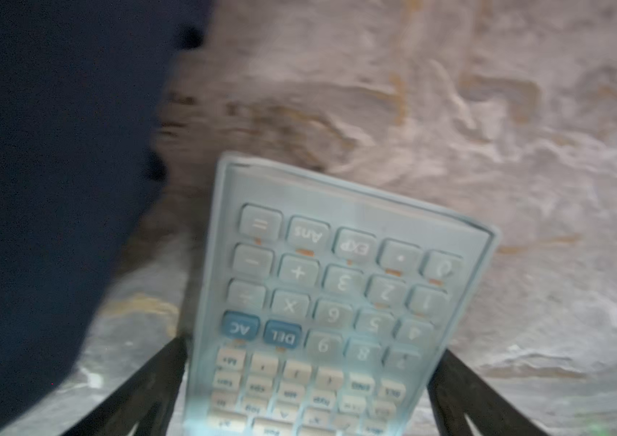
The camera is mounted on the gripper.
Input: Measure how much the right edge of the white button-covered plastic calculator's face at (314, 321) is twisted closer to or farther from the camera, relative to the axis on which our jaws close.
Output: 0 deg.
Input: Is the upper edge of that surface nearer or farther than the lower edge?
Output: Nearer.
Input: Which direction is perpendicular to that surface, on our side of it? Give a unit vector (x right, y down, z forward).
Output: (0.03, 0.30, -0.95)
